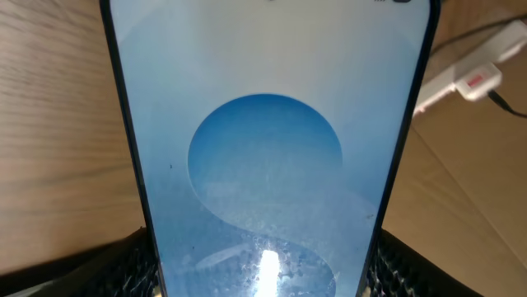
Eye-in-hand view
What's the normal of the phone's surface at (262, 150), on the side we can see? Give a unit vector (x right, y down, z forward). [0.03, 0.39, -0.92]
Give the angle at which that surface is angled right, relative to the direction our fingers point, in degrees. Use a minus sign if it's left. 2
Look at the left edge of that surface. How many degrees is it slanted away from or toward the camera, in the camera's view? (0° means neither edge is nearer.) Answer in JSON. {"direction": "toward", "degrees": 2}
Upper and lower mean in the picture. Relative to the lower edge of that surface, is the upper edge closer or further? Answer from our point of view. Closer.
